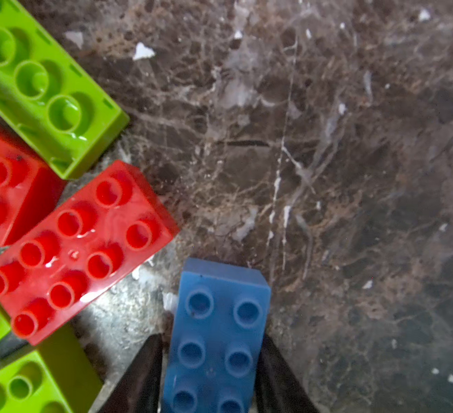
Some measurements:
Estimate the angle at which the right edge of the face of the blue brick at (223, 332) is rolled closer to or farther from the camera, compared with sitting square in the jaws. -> 3 deg closer to the camera
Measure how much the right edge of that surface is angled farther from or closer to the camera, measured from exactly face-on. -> 1 deg farther from the camera
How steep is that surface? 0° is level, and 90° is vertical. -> 3 deg
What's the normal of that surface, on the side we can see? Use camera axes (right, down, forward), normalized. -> (0.04, 0.00, -1.00)
